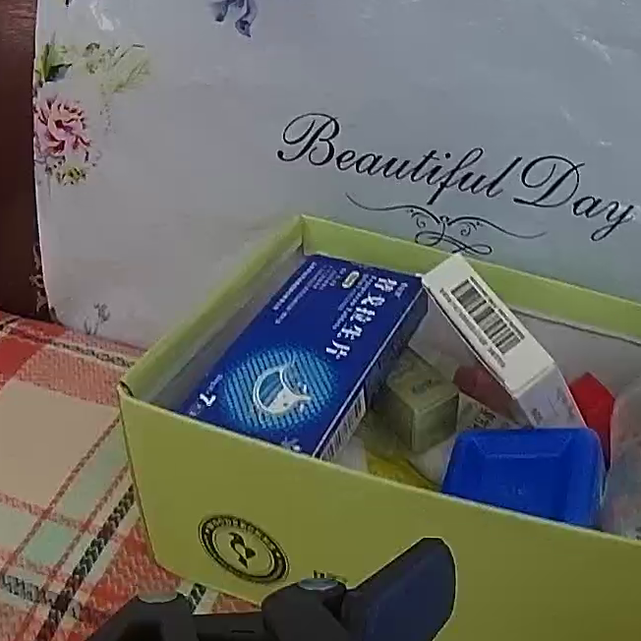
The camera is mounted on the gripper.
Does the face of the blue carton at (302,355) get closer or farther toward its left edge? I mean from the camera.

farther

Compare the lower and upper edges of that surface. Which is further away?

upper

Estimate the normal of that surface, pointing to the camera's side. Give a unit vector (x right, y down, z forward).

(-0.10, -0.78, -0.62)

